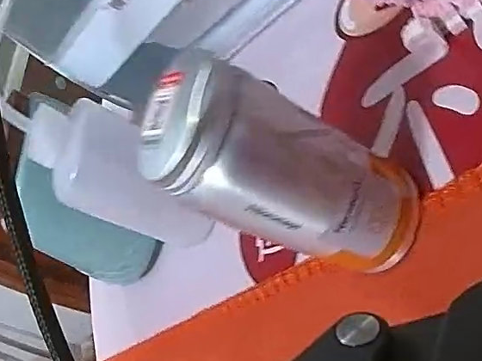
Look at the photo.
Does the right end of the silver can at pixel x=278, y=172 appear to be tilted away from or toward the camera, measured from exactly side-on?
away

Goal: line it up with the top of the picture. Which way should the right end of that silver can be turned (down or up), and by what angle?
turn it 27° up

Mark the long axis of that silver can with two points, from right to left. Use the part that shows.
x=415, y=235 and x=149, y=98

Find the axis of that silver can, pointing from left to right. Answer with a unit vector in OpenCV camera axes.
(0.82, 0.35, 0.45)

